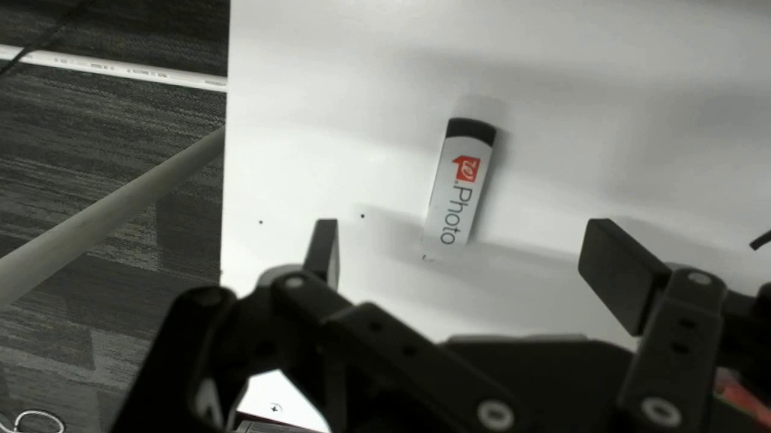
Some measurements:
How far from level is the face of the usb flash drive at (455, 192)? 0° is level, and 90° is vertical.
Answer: 5°
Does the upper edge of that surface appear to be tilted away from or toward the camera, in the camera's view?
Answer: toward the camera
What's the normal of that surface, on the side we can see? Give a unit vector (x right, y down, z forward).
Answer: [-0.22, 0.43, -0.88]
